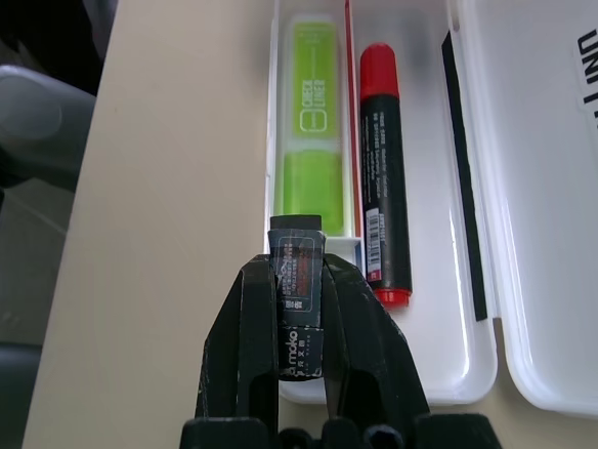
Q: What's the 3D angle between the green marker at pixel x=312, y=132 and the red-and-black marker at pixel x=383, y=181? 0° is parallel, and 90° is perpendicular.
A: 0 degrees
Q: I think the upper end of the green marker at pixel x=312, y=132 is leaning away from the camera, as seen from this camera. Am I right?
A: Yes
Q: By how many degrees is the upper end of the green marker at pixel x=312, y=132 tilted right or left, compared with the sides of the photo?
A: 0 degrees
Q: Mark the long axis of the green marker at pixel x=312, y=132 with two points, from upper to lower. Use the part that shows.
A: x=312, y=15 and x=311, y=235
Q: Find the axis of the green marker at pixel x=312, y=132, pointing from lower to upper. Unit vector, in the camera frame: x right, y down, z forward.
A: [0.02, -0.94, 0.33]
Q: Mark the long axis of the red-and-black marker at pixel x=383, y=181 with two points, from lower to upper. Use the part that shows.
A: x=389, y=308 and x=377, y=43
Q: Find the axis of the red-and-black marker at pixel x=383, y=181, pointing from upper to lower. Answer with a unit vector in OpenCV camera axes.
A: [-0.02, 0.94, -0.34]
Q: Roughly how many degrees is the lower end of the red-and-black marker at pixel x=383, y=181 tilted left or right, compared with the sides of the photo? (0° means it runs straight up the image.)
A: 3 degrees right
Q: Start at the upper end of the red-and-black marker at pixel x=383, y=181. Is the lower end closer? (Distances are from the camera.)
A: Yes
